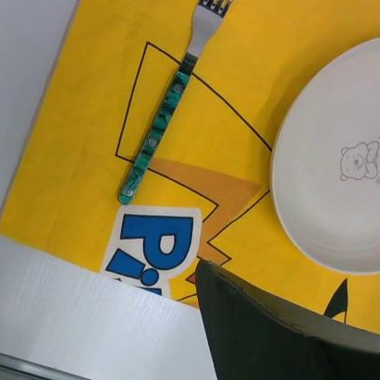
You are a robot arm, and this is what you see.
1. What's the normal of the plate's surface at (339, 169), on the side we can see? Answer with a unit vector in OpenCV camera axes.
[0.36, 0.16, -0.92]
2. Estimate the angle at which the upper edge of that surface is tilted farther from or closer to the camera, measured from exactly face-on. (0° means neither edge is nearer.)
9° closer
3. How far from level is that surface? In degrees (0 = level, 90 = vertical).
2°
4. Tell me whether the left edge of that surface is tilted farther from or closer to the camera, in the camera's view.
closer
